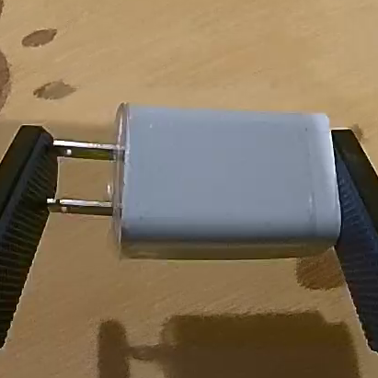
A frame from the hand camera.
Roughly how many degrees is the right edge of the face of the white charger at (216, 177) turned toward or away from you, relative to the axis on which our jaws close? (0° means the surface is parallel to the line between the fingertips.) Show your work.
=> Normal (right, down, forward): (0.08, -0.32, -0.94)
Line between the fingertips: (1.00, 0.00, 0.02)
Result: 3° away
